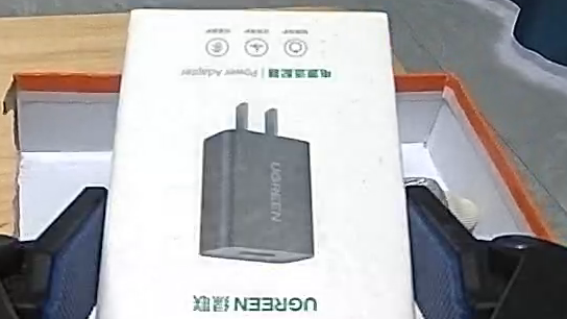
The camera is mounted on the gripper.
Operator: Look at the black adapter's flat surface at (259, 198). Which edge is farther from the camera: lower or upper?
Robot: upper
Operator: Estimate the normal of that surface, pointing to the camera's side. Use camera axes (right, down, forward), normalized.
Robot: [0.01, -0.48, -0.87]
